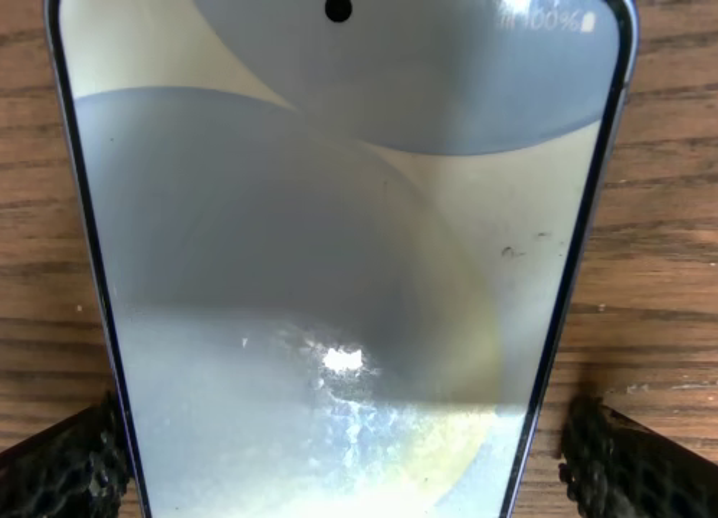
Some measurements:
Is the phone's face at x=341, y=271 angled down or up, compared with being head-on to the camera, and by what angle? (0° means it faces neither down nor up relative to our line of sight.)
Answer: 26° down.
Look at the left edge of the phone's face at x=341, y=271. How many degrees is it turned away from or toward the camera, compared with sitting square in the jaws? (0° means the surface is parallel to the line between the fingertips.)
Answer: 1° toward the camera.
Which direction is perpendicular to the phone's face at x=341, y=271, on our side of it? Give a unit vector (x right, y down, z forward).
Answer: [0.02, 0.41, -0.91]
